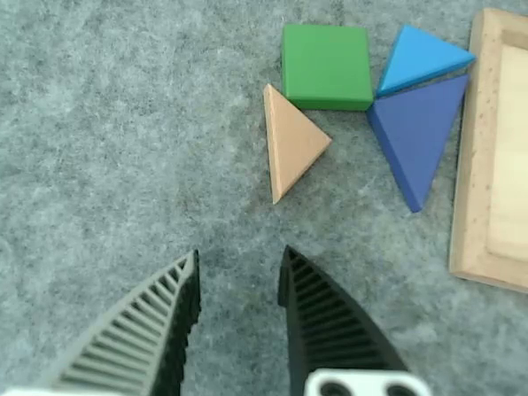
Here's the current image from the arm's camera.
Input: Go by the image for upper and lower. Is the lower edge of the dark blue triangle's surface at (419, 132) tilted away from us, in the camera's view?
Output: no
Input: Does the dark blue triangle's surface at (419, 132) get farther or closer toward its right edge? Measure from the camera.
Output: farther
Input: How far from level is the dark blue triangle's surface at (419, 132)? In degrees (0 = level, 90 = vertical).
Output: 2 degrees
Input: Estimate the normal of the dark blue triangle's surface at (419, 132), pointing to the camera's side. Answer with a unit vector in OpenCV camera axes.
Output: (0.13, -0.27, -0.95)
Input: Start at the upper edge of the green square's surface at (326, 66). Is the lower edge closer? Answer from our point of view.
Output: yes
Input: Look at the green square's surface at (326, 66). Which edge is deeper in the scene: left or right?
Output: right
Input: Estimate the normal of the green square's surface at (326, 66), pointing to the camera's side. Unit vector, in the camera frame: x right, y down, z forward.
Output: (0.12, -0.28, -0.95)
